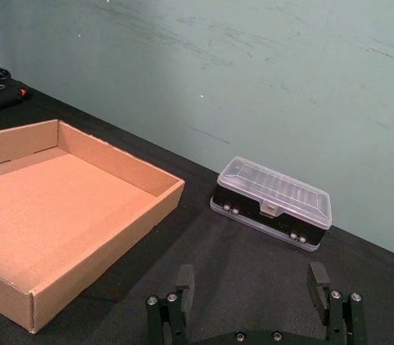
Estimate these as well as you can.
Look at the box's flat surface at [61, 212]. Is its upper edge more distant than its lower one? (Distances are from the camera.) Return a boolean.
True
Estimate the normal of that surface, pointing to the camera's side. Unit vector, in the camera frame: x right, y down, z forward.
x=0.26, y=-0.85, z=-0.47
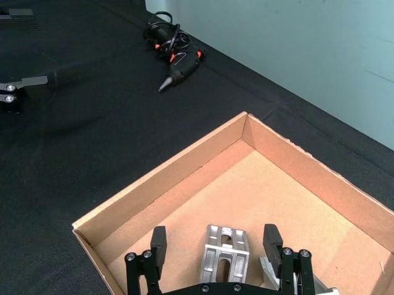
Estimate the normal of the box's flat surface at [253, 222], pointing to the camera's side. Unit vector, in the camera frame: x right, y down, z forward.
x=0.07, y=-0.64, z=-0.77
